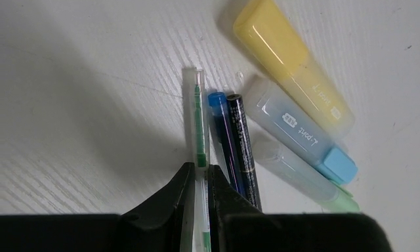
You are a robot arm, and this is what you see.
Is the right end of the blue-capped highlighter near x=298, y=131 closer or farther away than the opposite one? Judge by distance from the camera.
farther away
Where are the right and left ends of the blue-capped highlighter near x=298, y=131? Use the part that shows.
x=352, y=179 and x=249, y=88
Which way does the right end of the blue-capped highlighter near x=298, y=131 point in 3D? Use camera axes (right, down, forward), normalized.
(0.74, 0.51, 0.45)
